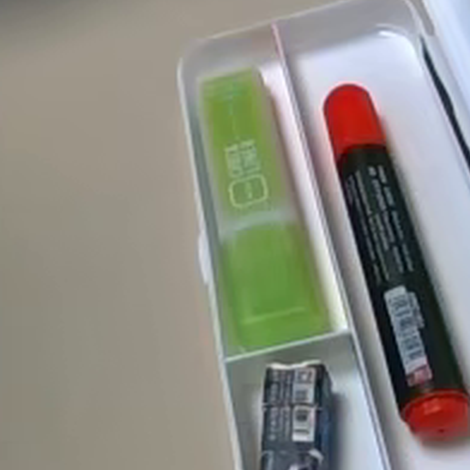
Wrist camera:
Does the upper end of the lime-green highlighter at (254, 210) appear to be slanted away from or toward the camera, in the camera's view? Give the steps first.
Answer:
Ends: upper (231, 72); lower (277, 347)
Axis, lower to upper (right, down, forward): [-0.12, -0.78, 0.61]
Result: Away from the camera
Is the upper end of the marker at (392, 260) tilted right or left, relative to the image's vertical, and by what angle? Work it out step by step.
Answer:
Ends: upper (342, 85); lower (442, 439)
Result: Left by 16°
